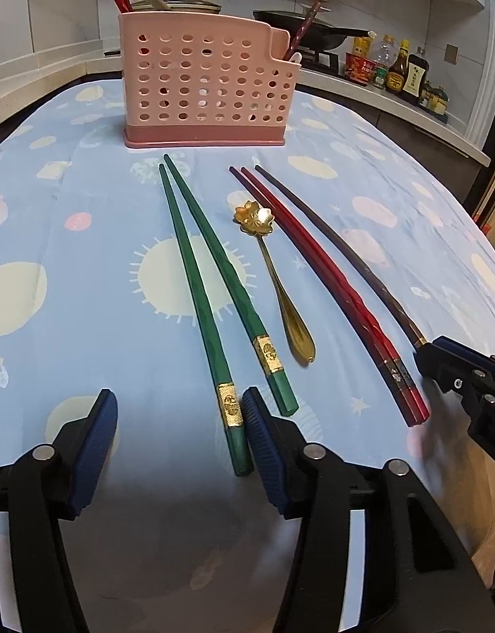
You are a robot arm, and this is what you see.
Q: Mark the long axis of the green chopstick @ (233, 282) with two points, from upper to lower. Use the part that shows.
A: (164, 154) and (292, 414)
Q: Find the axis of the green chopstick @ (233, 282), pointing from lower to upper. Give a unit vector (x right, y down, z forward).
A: x=-0.37, y=-0.79, z=0.48
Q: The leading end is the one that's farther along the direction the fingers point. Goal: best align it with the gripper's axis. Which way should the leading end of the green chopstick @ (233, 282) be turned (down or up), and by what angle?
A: turn it down by 39°
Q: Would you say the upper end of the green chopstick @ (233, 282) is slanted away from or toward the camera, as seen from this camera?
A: away
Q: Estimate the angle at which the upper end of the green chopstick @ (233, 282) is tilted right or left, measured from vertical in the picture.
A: left by 26°
